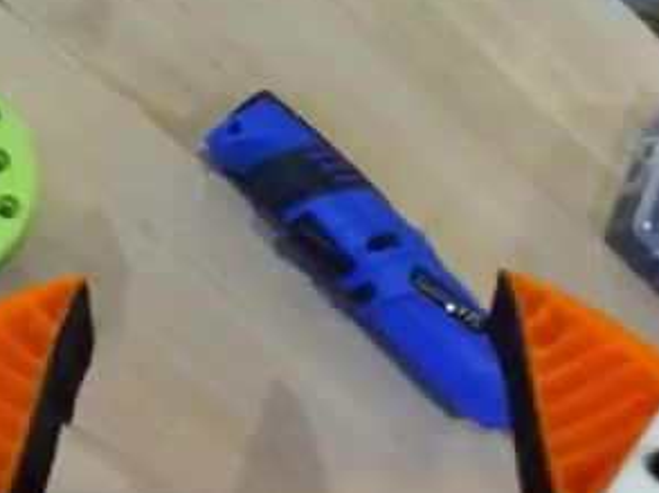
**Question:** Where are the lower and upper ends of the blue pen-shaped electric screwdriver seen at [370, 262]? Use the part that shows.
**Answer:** [512, 421] and [235, 110]

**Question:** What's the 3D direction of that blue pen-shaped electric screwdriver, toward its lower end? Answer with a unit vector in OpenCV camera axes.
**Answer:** [0.66, 0.74, 0.11]

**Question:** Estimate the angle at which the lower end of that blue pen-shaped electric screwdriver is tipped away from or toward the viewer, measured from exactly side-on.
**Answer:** away by 9°

